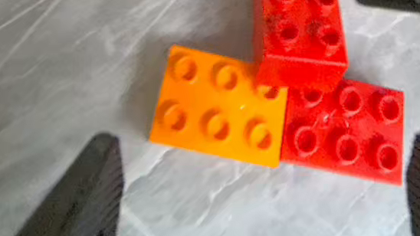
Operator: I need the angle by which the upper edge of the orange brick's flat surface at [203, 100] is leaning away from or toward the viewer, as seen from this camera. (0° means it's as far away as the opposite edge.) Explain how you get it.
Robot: Normal (right, down, forward): x=0.11, y=-0.07, z=-0.99
Result: 6° away from the viewer
